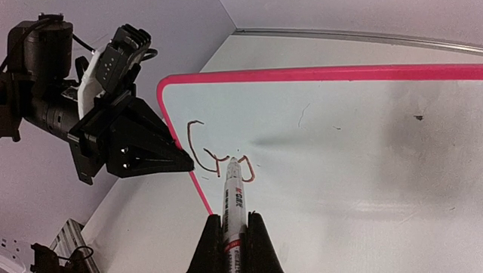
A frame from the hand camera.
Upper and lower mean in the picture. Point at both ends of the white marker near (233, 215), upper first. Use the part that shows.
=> (234, 157) and (233, 272)
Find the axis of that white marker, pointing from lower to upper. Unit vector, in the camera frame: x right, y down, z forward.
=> (-0.02, -0.27, 0.96)
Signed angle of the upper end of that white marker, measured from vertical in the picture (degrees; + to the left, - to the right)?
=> -1
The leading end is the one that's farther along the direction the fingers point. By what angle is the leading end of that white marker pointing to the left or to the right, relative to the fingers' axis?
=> 0 degrees.
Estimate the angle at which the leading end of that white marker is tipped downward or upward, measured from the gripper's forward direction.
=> 21 degrees down.
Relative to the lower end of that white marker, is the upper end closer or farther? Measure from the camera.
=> Farther.
